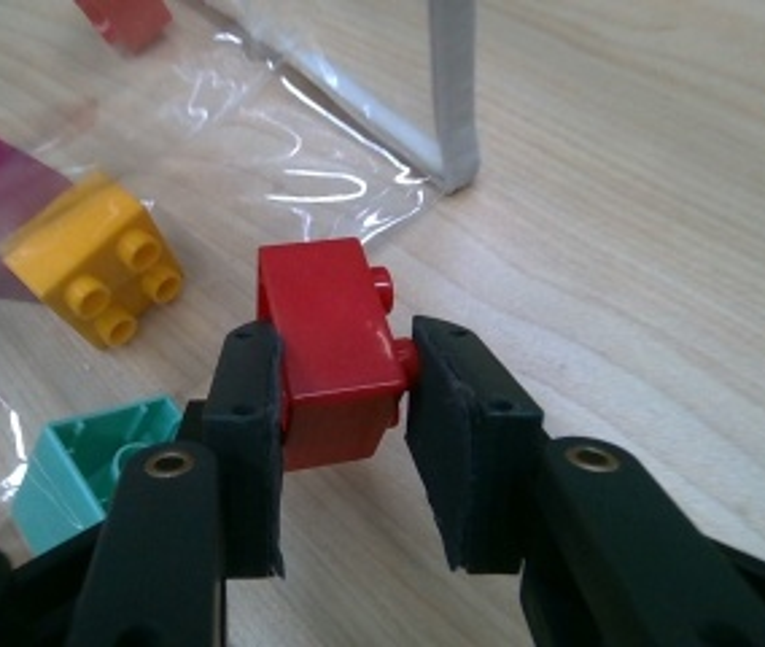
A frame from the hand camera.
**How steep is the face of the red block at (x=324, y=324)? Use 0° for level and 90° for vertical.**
13 degrees

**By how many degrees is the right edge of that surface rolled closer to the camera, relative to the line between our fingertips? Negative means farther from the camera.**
3

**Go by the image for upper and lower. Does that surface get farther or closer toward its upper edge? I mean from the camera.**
farther

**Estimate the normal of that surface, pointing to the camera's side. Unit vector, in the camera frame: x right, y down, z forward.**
x=0.07, y=-0.60, z=-0.79

